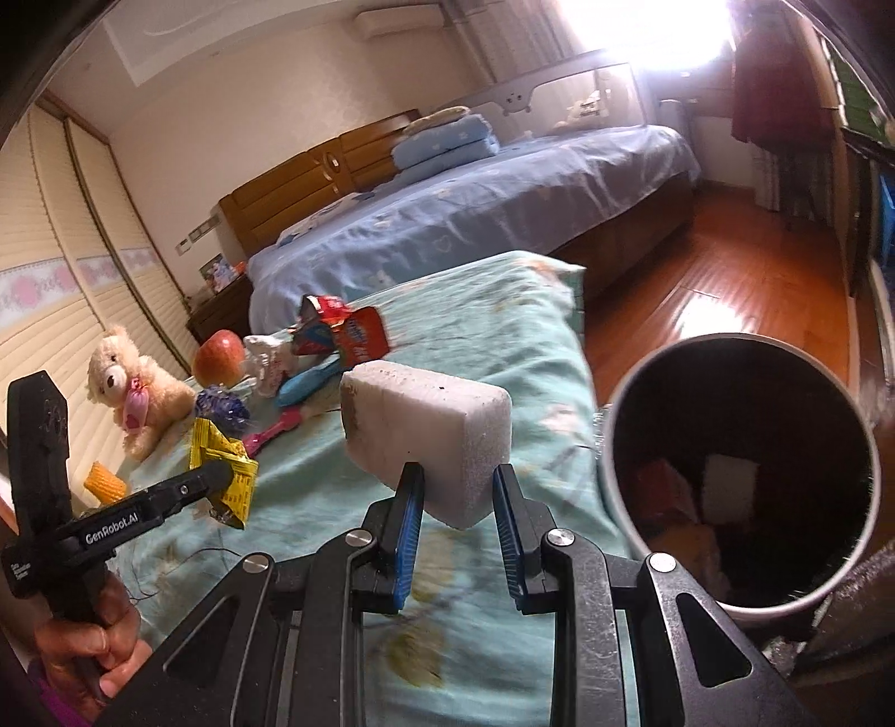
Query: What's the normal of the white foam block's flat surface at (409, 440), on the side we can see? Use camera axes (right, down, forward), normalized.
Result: x=-0.67, y=0.11, z=-0.73
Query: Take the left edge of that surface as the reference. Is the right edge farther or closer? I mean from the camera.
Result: closer
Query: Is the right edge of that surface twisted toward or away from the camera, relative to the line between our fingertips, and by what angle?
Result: toward by 41°
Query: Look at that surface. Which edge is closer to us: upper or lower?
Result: upper
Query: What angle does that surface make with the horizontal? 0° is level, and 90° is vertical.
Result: 56°
